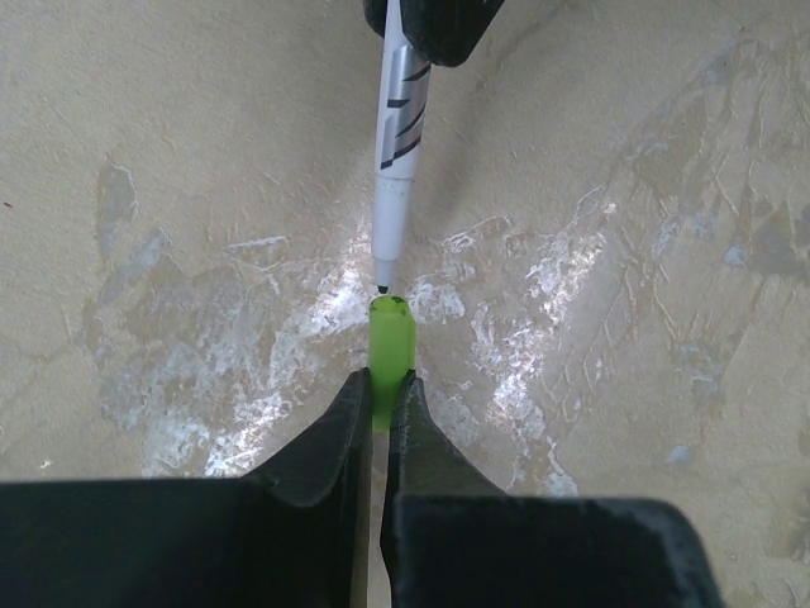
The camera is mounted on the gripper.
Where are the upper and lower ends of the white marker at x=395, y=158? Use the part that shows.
x=409, y=1 and x=382, y=293
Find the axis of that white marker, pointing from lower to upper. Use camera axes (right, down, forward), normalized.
(0.10, -0.84, -0.54)
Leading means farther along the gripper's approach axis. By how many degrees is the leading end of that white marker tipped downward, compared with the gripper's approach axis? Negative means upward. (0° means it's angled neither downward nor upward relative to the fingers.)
-75
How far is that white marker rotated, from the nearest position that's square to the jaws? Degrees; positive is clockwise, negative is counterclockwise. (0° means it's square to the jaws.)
6
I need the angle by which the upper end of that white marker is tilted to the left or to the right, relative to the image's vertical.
5 degrees right
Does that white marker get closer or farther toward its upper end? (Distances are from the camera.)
closer
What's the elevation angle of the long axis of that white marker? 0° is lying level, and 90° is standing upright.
36 degrees
